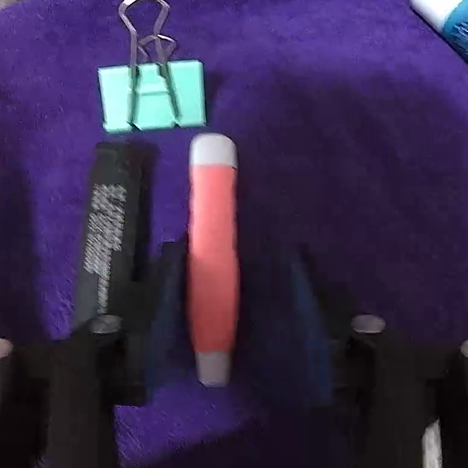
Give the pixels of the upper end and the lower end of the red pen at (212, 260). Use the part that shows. (213, 134) and (212, 386)
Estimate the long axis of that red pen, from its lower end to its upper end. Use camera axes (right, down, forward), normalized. [-0.01, -0.97, 0.26]
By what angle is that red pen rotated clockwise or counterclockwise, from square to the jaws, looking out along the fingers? counterclockwise by 1°
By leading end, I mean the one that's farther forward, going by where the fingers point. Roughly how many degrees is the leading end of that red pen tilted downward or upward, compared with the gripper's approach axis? upward by 48°
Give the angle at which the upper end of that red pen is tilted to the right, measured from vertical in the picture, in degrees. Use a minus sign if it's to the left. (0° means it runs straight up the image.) 0
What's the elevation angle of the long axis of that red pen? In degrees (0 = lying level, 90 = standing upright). 1°
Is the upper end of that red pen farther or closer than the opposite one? farther
